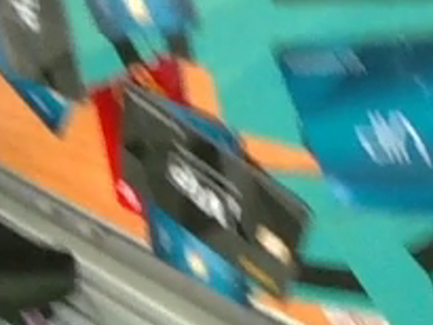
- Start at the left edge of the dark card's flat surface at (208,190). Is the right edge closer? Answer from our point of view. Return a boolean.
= true
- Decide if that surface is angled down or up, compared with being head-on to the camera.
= down
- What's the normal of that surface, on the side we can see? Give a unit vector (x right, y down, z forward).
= (-0.66, 0.52, -0.55)
